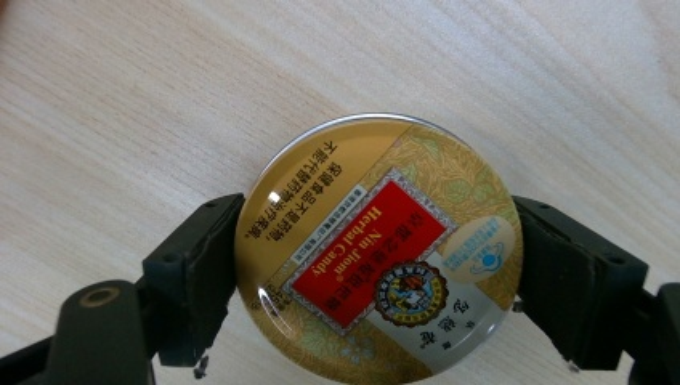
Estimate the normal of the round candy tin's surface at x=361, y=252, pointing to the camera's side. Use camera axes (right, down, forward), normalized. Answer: (-0.03, 0.20, -0.98)
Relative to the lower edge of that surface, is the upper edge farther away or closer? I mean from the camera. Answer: Closer
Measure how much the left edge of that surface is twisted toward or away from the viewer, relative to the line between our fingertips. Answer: Away by 2 deg
